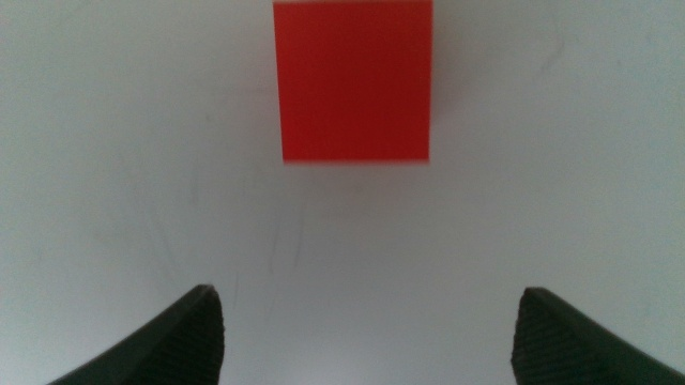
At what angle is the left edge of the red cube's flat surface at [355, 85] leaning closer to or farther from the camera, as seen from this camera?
2 degrees farther
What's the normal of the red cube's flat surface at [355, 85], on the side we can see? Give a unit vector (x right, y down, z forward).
[-0.06, 0.24, -0.97]
